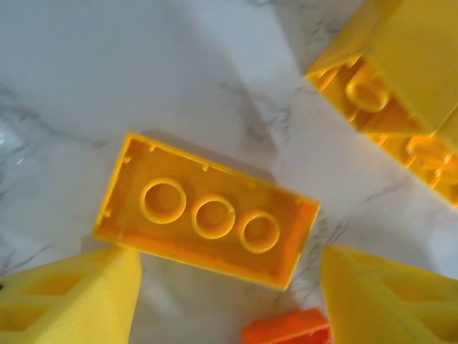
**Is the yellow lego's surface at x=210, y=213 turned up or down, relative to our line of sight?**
Down.

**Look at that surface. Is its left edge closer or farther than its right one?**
Closer.

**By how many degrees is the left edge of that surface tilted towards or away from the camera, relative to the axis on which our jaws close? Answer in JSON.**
{"direction": "towards", "degrees": 14}

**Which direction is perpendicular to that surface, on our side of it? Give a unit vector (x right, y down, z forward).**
(0.22, 0.12, -0.97)

